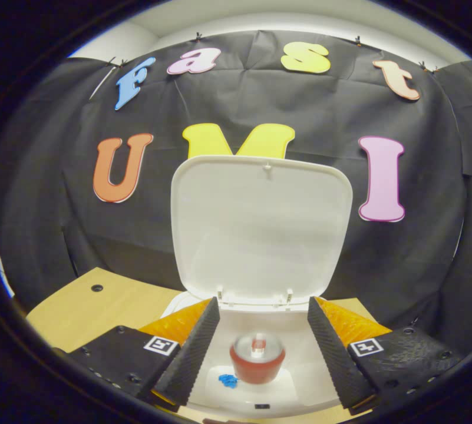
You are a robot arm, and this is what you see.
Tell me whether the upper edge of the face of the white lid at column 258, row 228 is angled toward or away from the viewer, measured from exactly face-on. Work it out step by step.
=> Normal (right, down, forward): x=-0.06, y=0.26, z=-0.96
Result: toward
